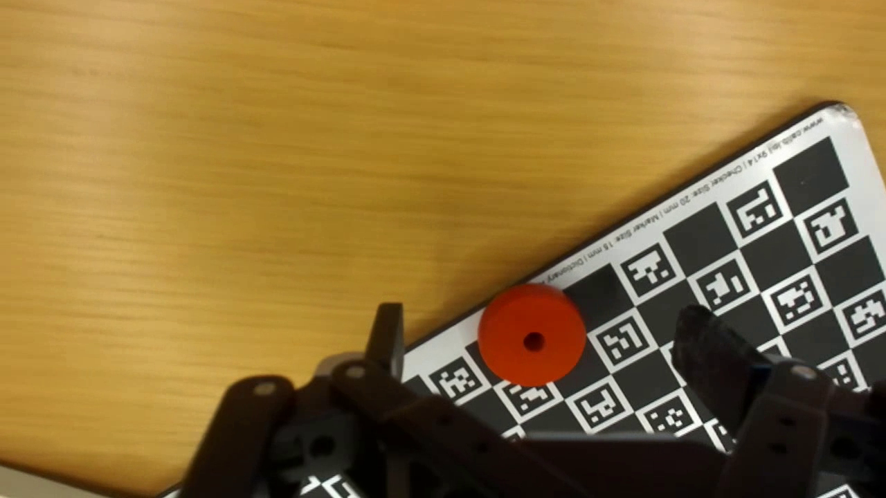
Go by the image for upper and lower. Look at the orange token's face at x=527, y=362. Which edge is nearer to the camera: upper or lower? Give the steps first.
Normal (right, down, forward): (0.01, 0.25, -0.97)
Result: upper
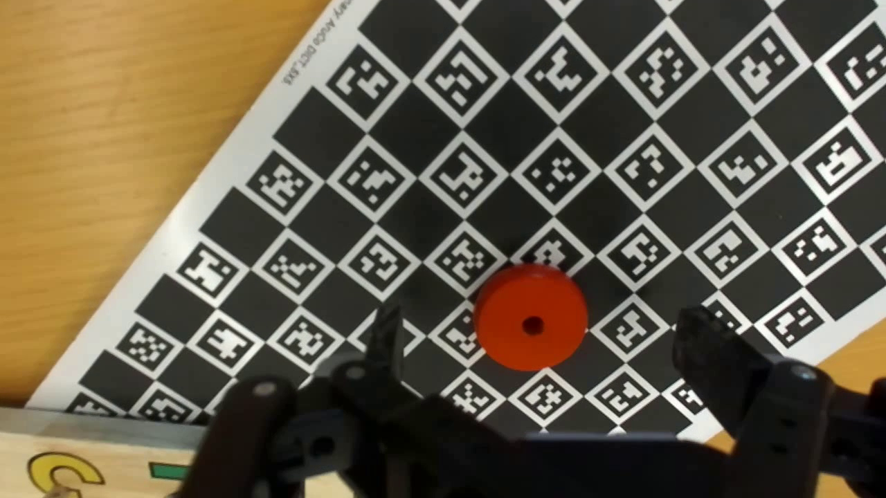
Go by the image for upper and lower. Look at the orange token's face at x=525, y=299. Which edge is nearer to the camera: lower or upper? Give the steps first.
Normal (right, down, forward): (-0.02, 0.38, -0.92)
Result: upper
